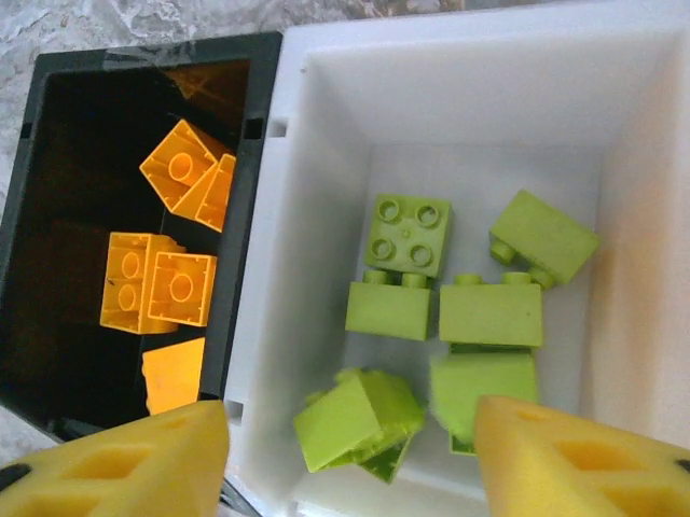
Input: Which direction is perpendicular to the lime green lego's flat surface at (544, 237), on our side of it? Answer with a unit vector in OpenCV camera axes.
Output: x=-0.29, y=-0.14, z=-0.95
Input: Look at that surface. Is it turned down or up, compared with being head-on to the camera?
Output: Up
